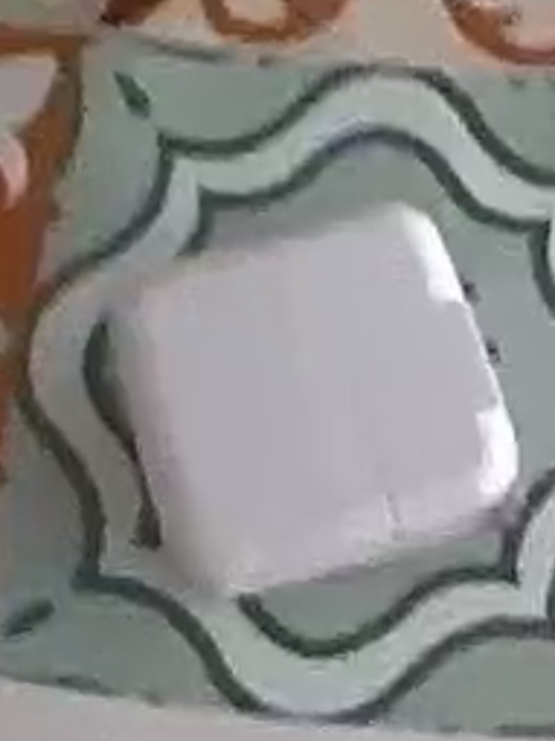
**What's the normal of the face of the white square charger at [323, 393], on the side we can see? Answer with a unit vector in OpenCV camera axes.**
(-0.02, -0.26, -0.97)

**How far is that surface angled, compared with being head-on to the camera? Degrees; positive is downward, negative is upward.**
-14

